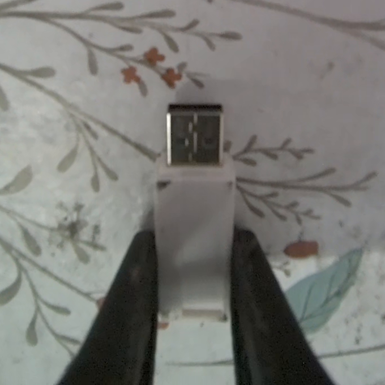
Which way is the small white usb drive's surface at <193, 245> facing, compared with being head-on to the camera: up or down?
Down.
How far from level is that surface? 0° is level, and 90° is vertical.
3 deg.
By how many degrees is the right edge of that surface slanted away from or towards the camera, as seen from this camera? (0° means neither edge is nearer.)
Towards the camera by 1 deg.
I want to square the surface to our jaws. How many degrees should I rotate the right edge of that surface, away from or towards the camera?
0 deg.
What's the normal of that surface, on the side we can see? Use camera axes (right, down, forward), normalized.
x=-0.02, y=0.60, z=-0.80
